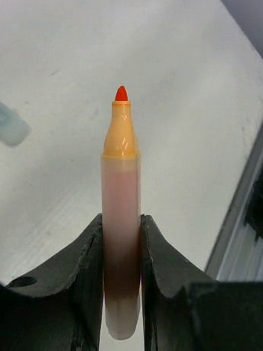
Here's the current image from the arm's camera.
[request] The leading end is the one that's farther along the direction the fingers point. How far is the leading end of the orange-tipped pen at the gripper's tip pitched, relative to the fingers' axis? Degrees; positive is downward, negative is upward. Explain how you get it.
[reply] Ends: upper (119,86); lower (124,339)
Axis, lower to upper (right, down, forward): (-0.01, -0.99, -0.15)
Fingers: (0.02, -0.76, 0.65)
Result: -49
